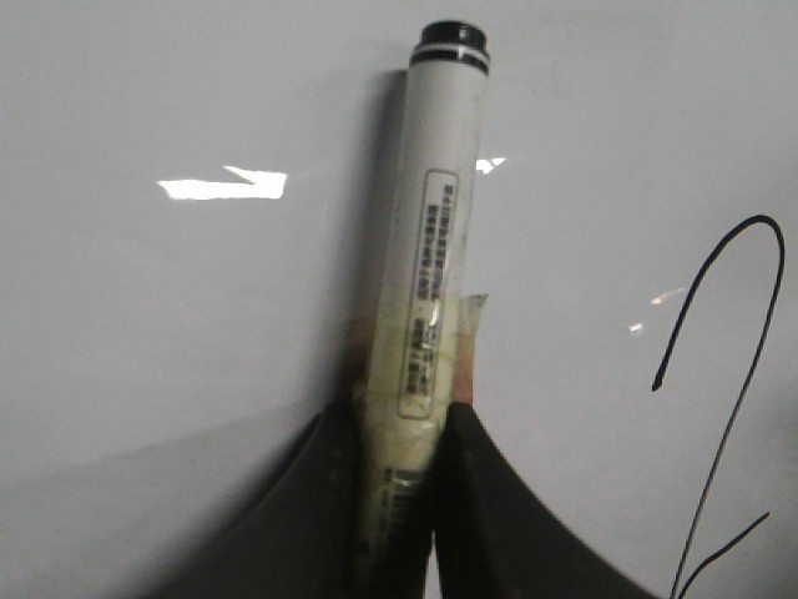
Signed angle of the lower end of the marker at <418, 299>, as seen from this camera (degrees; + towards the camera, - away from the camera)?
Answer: 5
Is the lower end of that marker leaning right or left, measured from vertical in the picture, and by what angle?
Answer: 8° left.
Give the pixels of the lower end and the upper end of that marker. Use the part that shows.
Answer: <378, 586> and <458, 22>
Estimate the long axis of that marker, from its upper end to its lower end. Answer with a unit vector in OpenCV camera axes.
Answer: x=-0.14, y=0.99, z=-0.07
